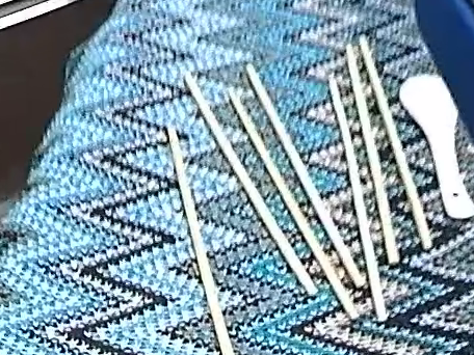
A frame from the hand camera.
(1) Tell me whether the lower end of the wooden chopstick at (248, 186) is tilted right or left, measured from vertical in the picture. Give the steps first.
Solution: Ends: lower (314, 294); upper (185, 74)
Result: Right
